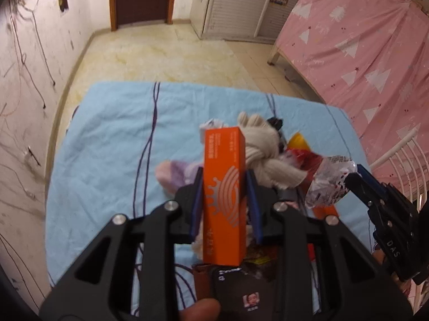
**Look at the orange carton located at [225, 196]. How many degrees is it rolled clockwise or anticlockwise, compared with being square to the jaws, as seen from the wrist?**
1° clockwise

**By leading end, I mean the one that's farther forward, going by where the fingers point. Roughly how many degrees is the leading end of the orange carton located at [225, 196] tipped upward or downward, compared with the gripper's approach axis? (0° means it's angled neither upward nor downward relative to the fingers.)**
56° up

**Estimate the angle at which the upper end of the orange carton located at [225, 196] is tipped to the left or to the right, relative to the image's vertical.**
1° right

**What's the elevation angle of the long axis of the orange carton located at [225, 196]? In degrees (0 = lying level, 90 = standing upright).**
16°

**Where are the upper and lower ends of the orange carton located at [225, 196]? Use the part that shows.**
[226, 126] and [224, 265]

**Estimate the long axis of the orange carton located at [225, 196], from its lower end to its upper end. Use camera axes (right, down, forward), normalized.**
[0.03, -0.98, 0.18]

